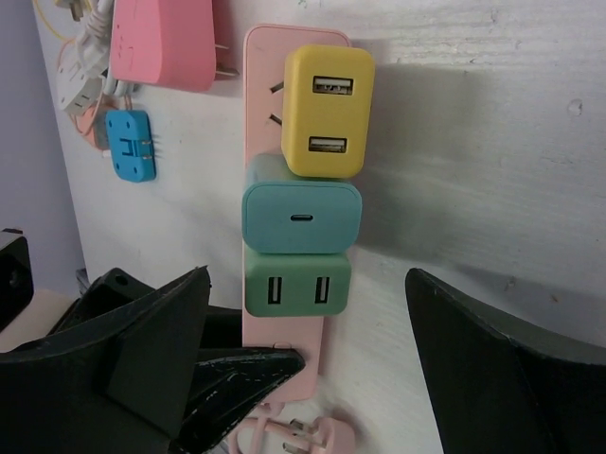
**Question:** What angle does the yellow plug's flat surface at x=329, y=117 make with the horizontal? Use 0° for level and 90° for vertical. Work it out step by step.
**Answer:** Normal (right, down, forward): x=0.07, y=0.36, z=-0.93
Up: x=-0.71, y=0.23, z=-0.66
Result: 49°

